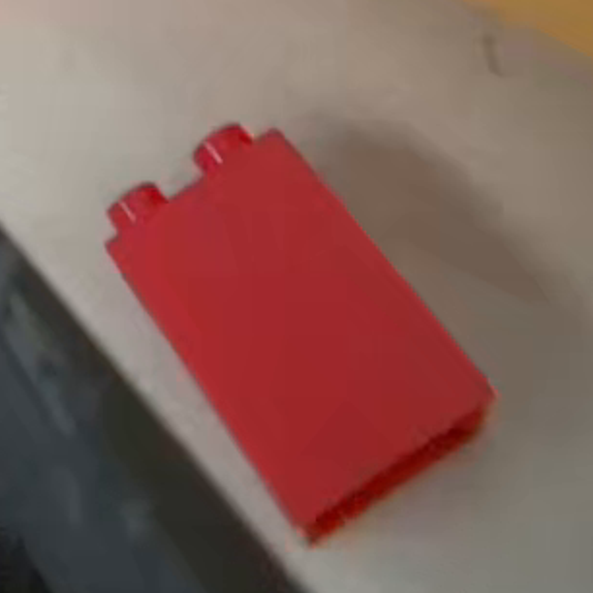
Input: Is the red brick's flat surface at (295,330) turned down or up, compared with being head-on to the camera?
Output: Up.
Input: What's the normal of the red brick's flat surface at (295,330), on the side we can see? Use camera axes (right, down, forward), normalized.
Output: [-0.01, -0.18, -0.98]
